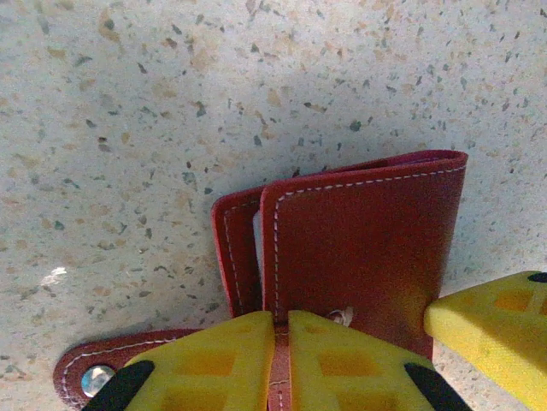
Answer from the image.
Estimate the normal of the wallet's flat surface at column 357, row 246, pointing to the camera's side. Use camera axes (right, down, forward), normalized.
x=0.39, y=0.35, z=-0.85
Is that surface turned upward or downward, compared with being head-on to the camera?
Down.
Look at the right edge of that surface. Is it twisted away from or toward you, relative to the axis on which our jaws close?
Away.
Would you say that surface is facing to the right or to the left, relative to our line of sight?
Right.
